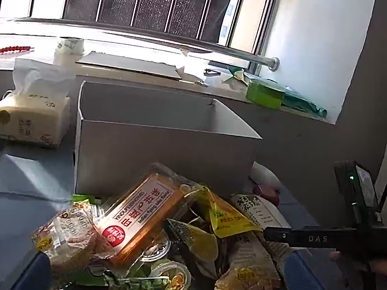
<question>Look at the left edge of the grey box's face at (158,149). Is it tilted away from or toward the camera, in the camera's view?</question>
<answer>Toward</answer>
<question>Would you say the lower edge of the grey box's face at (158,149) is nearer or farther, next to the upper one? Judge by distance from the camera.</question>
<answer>Farther</answer>
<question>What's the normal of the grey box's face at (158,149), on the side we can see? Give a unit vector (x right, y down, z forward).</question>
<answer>[0.36, 0.45, -0.82]</answer>
